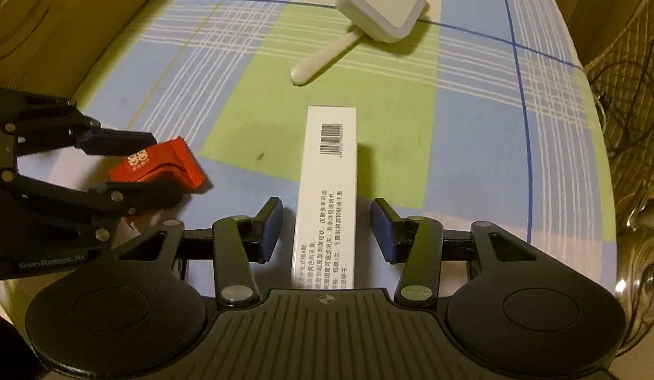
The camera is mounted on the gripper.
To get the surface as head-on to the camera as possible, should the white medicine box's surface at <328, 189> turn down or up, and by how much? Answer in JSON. {"turn": "down", "degrees": 24}
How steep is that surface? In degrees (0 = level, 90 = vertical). 5°
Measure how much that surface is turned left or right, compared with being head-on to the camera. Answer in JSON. {"direction": "left", "degrees": 2}
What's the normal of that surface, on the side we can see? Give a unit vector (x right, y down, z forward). (-0.03, -0.41, -0.91)
